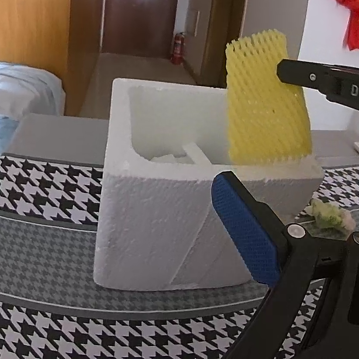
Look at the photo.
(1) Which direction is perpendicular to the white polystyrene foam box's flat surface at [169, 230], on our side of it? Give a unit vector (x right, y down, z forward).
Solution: (0.17, 0.65, -0.74)
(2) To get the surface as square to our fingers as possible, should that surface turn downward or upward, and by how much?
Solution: turn it upward by 7 degrees
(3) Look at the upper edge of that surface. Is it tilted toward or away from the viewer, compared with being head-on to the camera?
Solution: toward the viewer
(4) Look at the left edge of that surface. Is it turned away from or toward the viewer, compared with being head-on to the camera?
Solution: toward the viewer
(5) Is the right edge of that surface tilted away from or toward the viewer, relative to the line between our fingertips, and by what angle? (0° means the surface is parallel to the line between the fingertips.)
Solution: toward the viewer by 5 degrees
